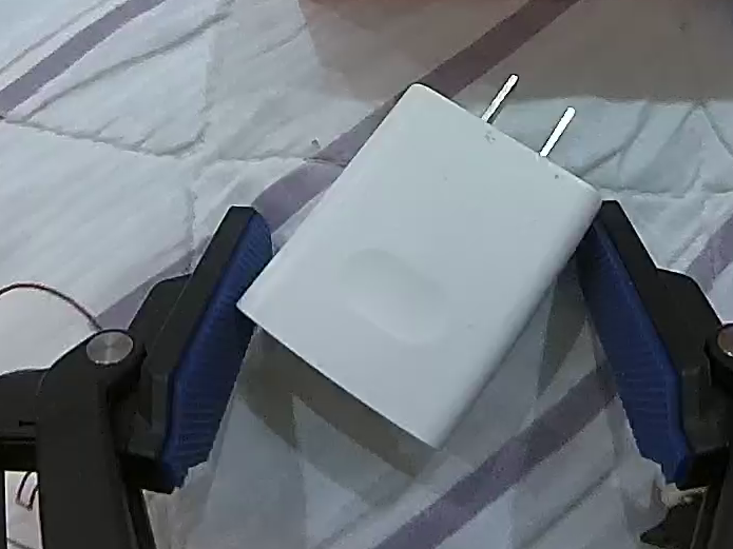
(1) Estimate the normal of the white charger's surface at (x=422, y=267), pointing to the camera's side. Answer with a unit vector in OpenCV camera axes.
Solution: [-0.04, -0.14, -0.99]
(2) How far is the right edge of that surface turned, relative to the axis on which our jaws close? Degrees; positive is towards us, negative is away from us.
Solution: -1
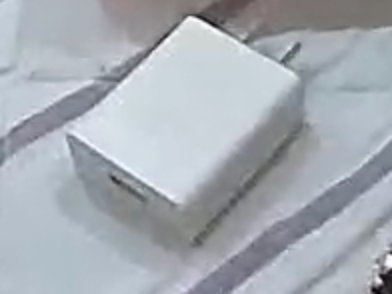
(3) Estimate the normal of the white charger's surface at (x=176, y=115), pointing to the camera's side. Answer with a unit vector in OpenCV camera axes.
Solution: [-0.13, -0.48, -0.87]
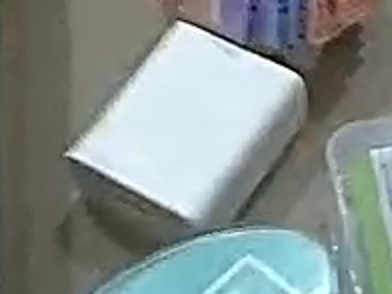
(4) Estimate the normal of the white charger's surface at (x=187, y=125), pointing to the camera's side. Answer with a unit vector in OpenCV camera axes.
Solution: [-0.08, -0.53, -0.84]
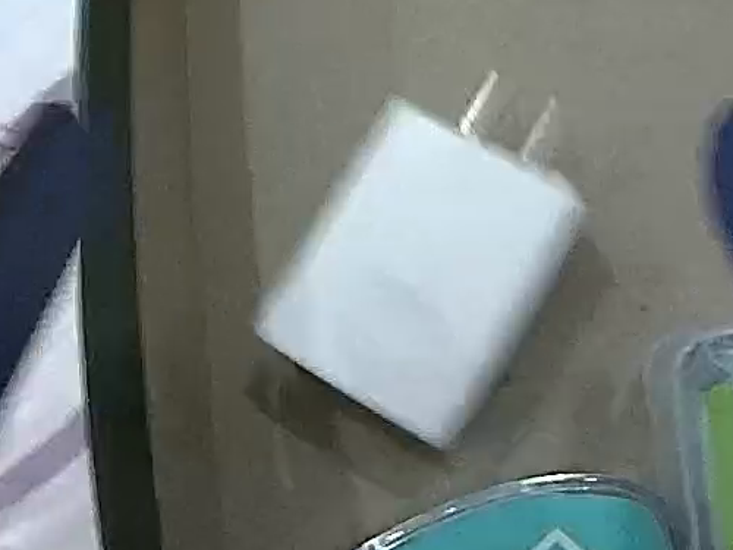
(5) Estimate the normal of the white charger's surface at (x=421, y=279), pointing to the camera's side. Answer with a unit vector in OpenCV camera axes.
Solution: [-0.13, -0.12, -0.98]
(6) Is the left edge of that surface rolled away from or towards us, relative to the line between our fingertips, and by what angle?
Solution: away by 7 deg
